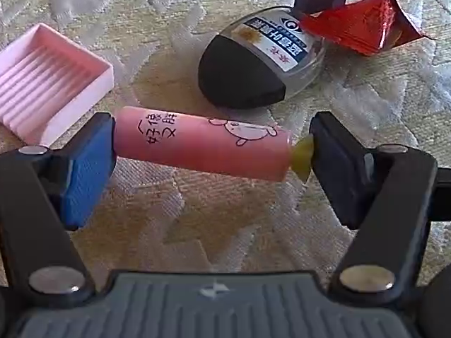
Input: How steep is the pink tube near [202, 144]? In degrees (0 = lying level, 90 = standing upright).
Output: 0°
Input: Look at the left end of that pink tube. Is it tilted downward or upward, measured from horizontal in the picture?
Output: Up
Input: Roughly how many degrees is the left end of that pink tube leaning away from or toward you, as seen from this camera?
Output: 6° away
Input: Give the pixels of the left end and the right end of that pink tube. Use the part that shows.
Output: [113, 127] and [291, 159]
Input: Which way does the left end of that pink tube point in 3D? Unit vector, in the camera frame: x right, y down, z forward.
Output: x=-0.98, y=-0.18, z=0.05
